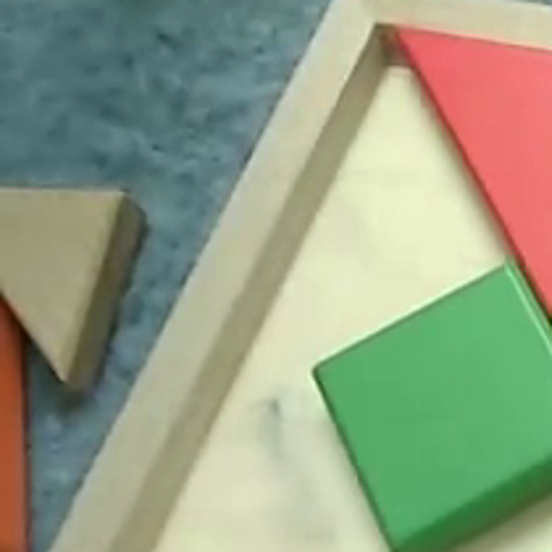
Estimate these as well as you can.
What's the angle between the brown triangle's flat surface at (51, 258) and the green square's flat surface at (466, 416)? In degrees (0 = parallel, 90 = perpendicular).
5 deg
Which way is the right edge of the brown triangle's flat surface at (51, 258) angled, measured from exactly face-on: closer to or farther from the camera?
Closer to the camera
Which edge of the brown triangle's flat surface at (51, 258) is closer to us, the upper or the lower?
The lower edge
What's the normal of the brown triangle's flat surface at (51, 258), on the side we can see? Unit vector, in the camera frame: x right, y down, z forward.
[-0.40, -0.48, -0.78]
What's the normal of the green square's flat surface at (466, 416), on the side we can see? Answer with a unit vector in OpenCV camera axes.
[-0.48, -0.46, -0.75]
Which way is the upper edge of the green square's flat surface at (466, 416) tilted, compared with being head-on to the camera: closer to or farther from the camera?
Farther from the camera
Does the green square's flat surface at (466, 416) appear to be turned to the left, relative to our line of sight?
Yes
